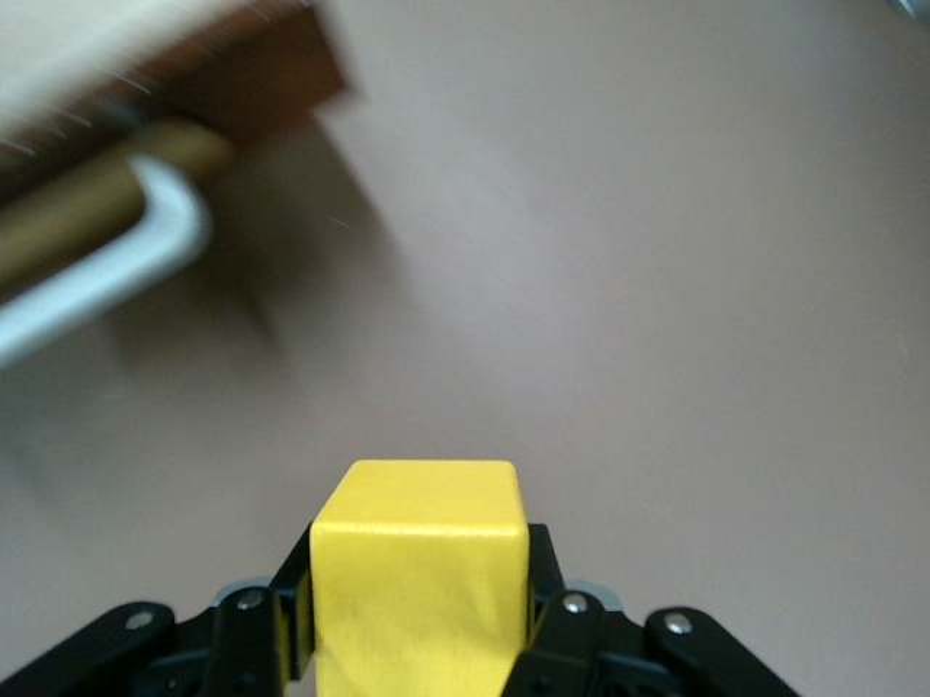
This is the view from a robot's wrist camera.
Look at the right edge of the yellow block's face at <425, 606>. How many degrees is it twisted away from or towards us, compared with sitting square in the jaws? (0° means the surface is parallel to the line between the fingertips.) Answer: 2 degrees towards.
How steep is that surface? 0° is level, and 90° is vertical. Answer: 10 degrees.
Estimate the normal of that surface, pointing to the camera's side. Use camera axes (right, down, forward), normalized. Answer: x=-0.04, y=0.07, z=-1.00
